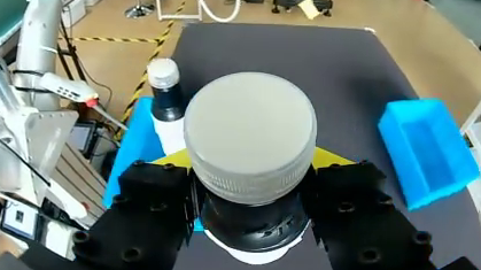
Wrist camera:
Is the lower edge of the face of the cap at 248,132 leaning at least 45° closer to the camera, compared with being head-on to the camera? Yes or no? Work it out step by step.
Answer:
Normal (right, down, forward): [-0.06, -0.46, -0.89]
Result: No.
